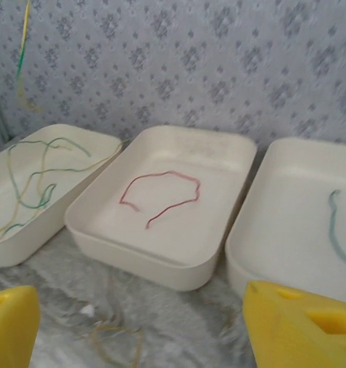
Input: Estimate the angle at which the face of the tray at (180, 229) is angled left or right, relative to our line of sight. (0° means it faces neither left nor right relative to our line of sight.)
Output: 1 degree left.
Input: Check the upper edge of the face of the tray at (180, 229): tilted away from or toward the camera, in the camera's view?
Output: Away from the camera.
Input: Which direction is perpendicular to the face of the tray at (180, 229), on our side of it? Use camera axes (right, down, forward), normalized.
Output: [-0.04, -0.78, -0.62]
